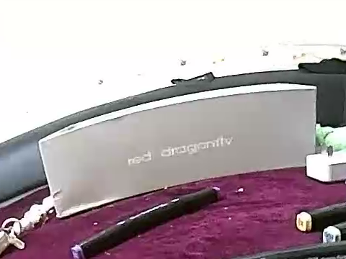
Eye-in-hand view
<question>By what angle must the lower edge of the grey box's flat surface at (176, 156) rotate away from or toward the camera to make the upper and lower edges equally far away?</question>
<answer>Turn it toward the camera by 11 deg</answer>
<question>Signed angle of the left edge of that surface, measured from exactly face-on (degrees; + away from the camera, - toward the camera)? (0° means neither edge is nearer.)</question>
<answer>-2</answer>
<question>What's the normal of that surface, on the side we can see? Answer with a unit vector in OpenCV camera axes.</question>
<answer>x=0.02, y=0.14, z=-0.99</answer>
